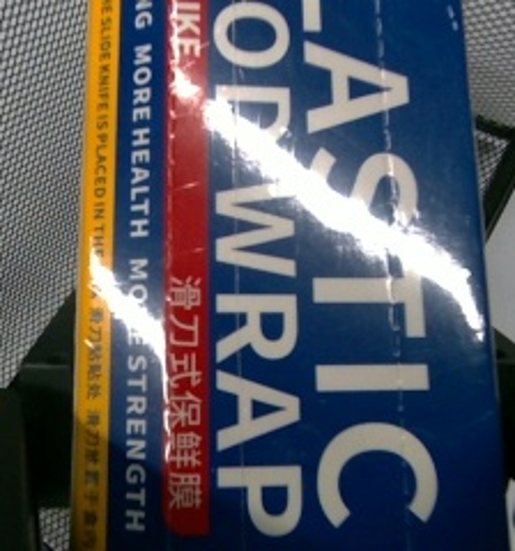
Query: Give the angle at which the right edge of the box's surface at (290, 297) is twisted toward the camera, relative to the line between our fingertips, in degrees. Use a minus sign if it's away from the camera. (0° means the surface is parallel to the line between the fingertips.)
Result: 1
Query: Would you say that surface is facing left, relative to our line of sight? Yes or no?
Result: no
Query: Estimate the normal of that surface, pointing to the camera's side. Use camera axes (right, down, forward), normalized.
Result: [0.09, -0.16, -0.98]
